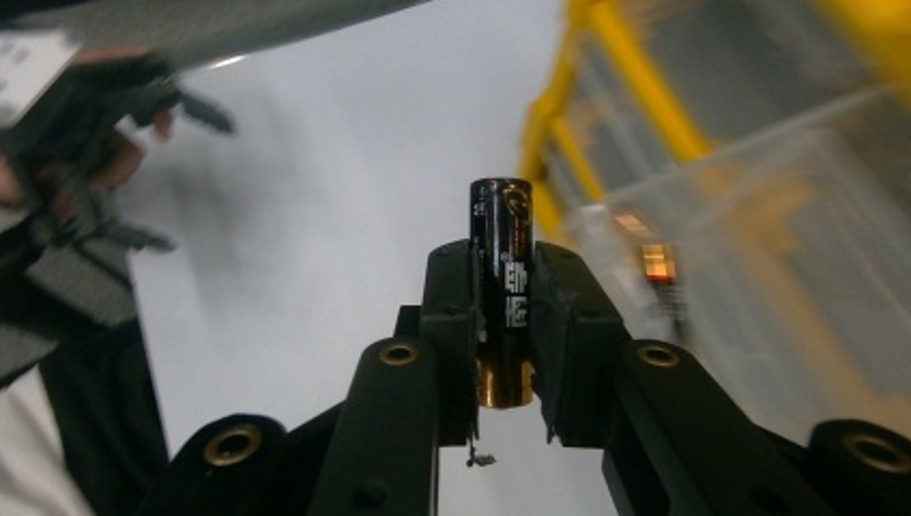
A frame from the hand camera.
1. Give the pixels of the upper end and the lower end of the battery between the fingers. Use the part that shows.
500,179 and 503,407
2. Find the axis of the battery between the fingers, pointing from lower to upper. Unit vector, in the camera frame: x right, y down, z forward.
x=-0.02, y=-1.00, z=-0.06
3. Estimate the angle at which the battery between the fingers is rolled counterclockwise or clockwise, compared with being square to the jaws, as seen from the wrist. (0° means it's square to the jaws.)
Counterclockwise by 1 degree
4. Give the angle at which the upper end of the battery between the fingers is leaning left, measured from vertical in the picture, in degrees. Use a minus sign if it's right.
1
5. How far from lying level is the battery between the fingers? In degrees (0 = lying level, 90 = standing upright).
22 degrees
